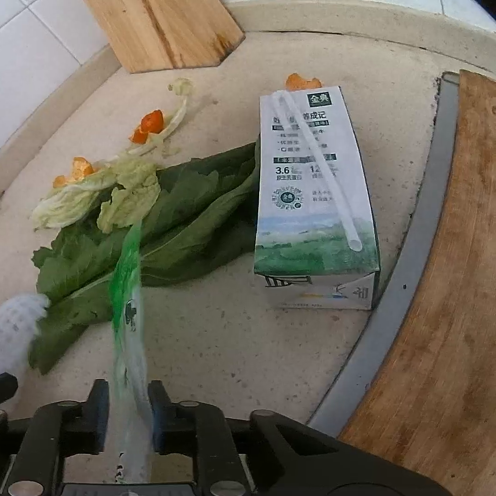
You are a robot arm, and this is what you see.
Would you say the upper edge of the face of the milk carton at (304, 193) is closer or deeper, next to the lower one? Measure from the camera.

Deeper.

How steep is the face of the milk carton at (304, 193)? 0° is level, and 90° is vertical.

1°.

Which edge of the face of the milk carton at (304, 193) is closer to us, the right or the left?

Right.

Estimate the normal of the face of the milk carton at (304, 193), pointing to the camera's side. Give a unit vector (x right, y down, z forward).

x=-0.28, y=-0.53, z=-0.80

